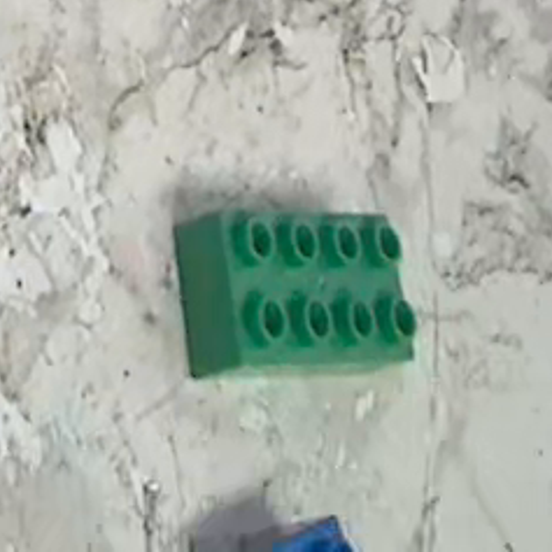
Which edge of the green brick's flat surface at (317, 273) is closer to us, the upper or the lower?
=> the lower edge
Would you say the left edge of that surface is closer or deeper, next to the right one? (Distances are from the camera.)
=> closer
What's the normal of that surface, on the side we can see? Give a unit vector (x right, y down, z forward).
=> [0.67, -0.24, -0.70]
